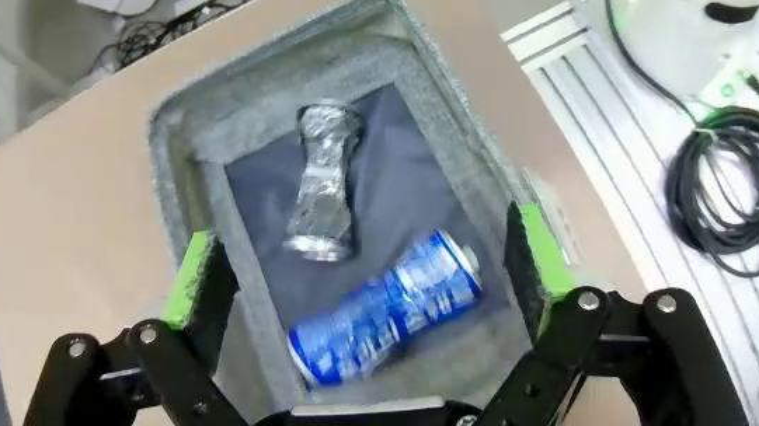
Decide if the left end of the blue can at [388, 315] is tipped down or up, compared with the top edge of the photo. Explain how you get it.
Ends: left [299, 370]; right [474, 255]
Result: Down
